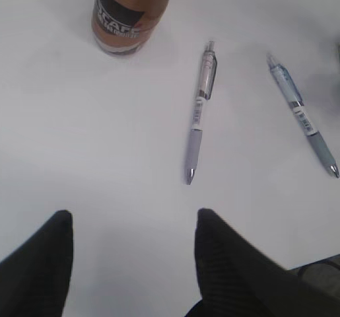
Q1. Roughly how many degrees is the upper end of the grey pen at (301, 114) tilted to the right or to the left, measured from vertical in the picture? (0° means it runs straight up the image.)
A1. 29 degrees left.

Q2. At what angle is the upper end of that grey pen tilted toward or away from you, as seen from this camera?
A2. 10 degrees toward.

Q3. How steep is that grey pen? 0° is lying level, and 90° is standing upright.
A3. 1 degree.

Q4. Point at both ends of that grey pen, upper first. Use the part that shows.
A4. (268, 53) and (336, 178)

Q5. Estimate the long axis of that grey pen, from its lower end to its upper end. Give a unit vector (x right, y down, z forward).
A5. (-0.48, -0.87, -0.10)

